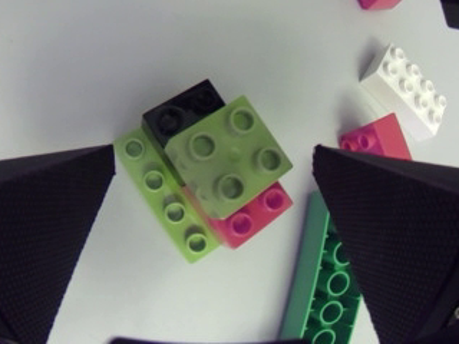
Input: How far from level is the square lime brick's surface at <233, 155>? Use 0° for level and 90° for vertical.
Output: 8°
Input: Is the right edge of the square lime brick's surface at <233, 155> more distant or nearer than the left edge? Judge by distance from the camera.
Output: more distant
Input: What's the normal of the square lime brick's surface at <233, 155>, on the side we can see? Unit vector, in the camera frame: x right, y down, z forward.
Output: [0.15, -0.06, -0.99]
